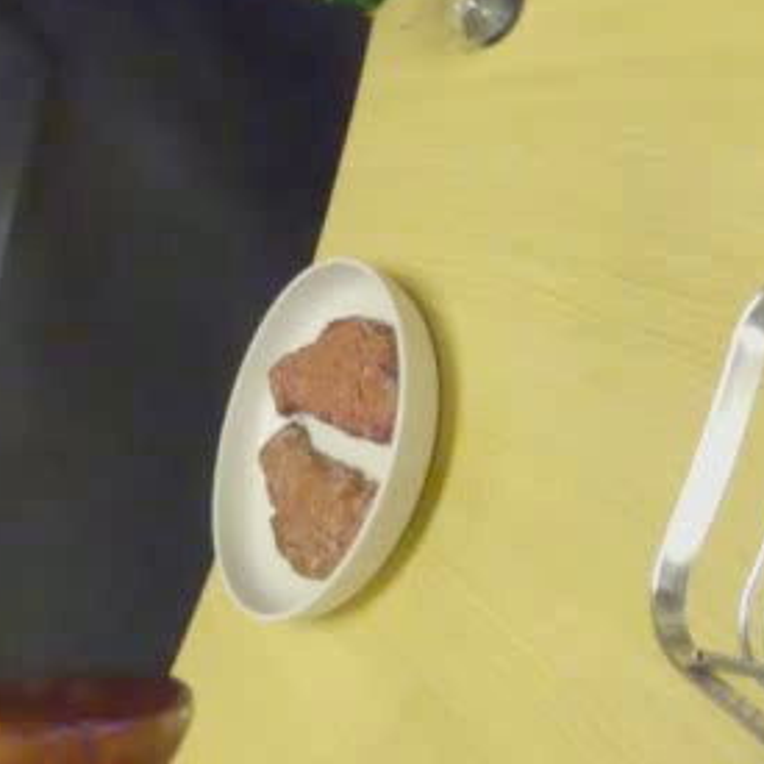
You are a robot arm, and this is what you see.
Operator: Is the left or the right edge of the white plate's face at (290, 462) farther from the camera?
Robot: Left
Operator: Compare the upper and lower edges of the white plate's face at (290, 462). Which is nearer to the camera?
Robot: Lower
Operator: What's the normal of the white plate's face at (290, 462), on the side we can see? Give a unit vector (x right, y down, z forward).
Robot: x=-0.80, y=-0.22, z=-0.55
